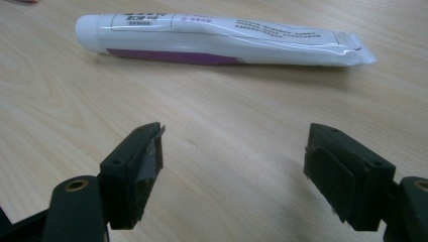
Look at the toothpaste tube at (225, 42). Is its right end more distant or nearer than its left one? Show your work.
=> Ends: right (378, 52); left (76, 33)
Axis, left to right (right, down, forward): (0.98, 0.12, -0.17)
Result: Nearer.
